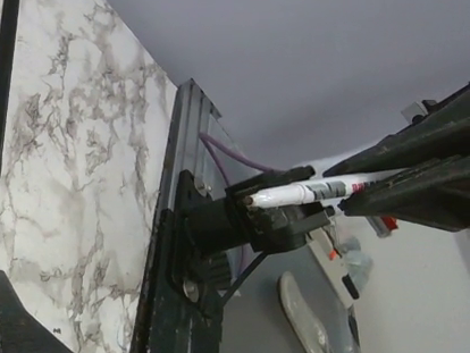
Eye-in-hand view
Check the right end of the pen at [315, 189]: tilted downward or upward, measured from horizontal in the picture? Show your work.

Ends: right [398, 174]; left [244, 203]
Result: Up.

